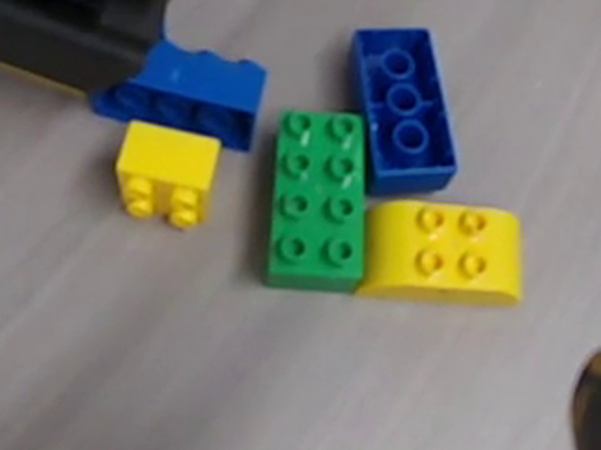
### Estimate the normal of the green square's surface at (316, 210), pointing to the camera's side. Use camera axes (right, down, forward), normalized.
(0.09, -0.36, -0.93)

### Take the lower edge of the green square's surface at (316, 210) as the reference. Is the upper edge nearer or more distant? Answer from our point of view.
More distant

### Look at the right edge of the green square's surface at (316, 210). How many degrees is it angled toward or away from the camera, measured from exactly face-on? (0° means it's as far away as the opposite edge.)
7 degrees away

